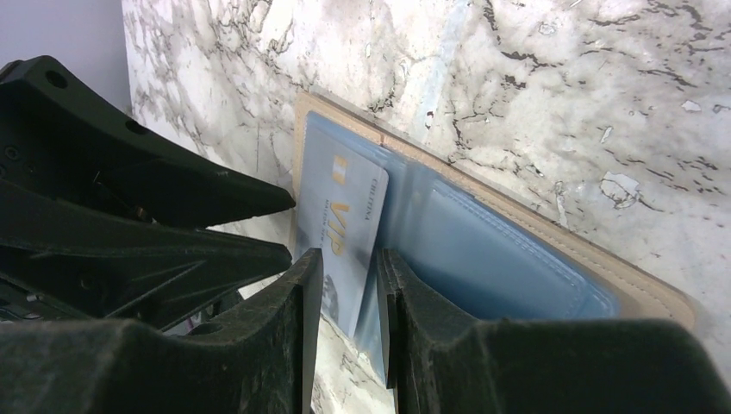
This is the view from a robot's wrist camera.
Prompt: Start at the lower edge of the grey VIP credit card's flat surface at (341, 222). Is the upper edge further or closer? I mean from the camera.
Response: closer

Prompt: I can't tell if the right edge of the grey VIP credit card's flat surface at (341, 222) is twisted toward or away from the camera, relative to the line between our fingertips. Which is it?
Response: toward

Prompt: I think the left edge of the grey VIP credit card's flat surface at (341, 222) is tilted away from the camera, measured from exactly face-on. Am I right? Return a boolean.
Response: true

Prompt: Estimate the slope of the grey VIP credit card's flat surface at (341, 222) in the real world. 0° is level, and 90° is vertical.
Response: 2°

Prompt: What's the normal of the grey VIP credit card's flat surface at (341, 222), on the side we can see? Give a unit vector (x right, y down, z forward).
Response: x=-0.75, y=0.15, z=-0.64

